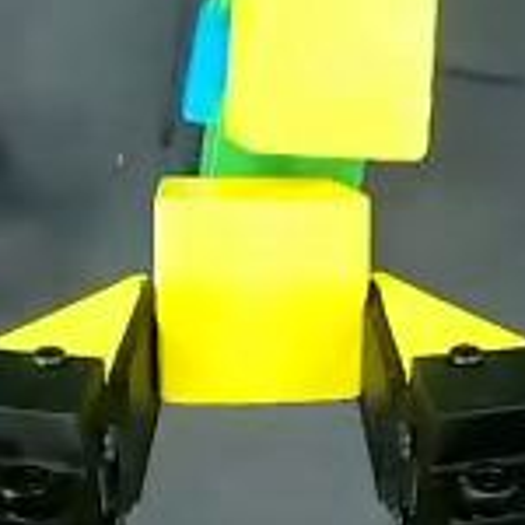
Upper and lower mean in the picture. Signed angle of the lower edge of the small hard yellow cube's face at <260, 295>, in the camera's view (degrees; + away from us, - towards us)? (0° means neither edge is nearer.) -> 10
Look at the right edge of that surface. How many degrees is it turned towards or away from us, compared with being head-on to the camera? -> 4 deg away from us
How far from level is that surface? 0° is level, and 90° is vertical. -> 7 deg
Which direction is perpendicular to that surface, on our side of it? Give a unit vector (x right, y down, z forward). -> [0.07, 0.13, -0.99]
